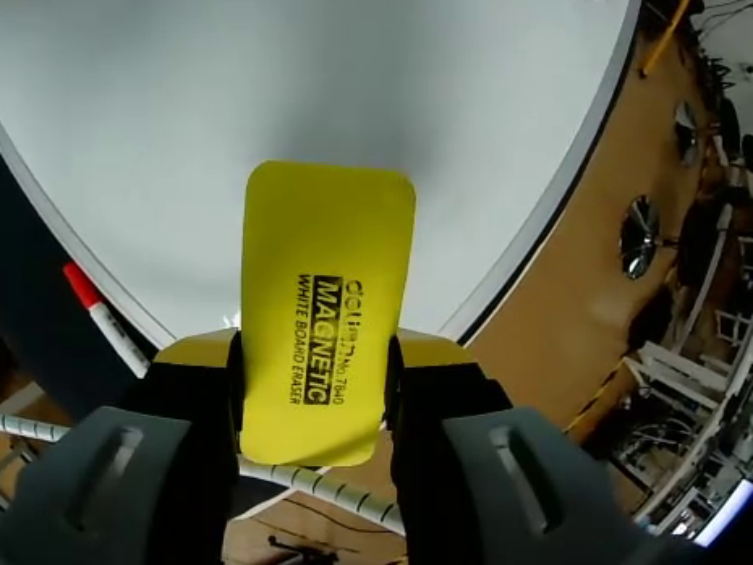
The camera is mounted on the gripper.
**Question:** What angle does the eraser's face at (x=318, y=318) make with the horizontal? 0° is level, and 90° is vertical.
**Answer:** 4°

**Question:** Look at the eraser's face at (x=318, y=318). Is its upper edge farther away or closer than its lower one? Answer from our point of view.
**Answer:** Closer

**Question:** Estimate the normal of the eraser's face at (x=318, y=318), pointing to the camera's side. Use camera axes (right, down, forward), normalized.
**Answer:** (0.25, 0.25, -0.93)

